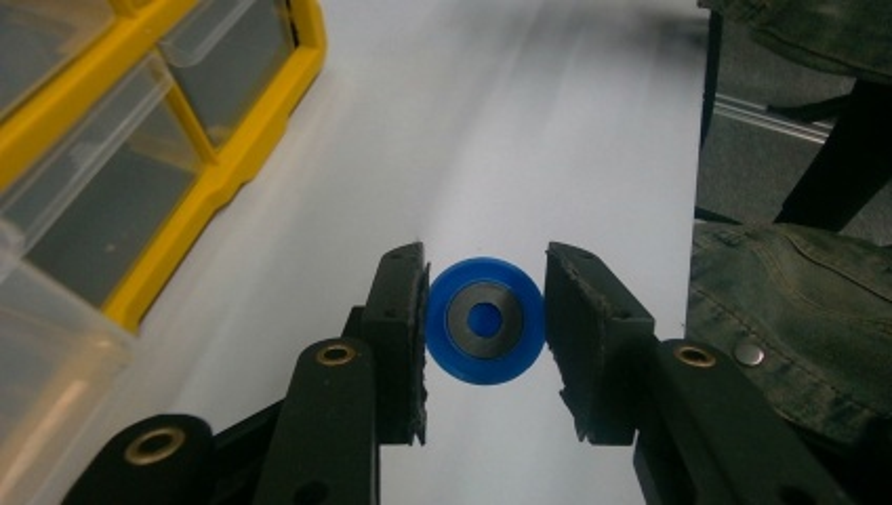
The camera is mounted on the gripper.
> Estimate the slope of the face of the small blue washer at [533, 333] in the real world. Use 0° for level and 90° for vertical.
18 degrees
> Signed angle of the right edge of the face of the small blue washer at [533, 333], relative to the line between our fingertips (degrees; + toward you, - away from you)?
1
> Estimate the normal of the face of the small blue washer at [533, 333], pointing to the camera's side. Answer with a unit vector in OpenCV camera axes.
(-0.01, -0.22, -0.98)
